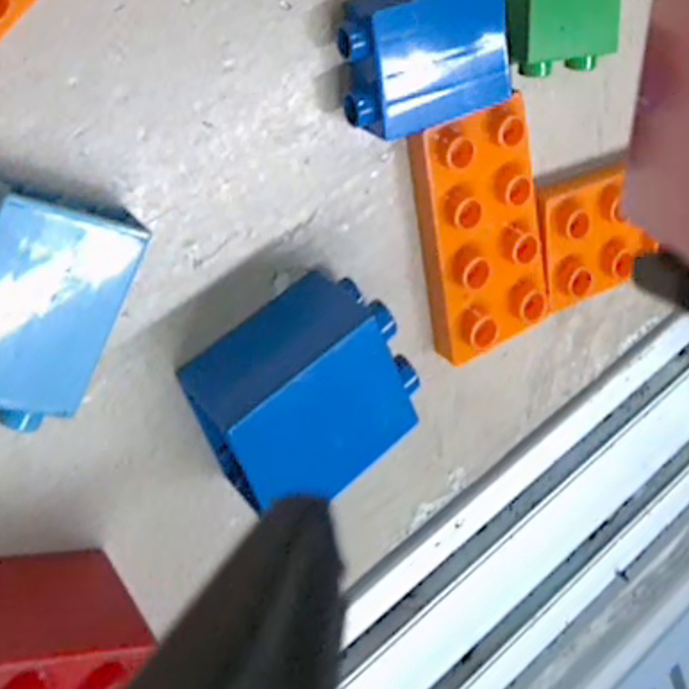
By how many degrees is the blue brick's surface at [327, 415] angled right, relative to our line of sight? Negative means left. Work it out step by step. Normal (right, down, forward): [0.44, 0.30, -0.84]
Result: 28
